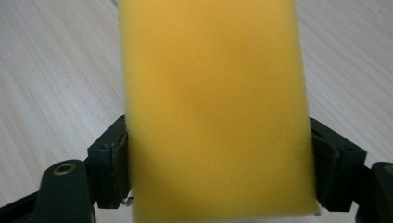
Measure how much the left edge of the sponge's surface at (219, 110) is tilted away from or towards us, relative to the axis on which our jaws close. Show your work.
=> Normal (right, down, forward): [0.01, -0.03, -1.00]
Line between the fingertips: [1.00, 0.01, 0.01]
Result: 0 degrees
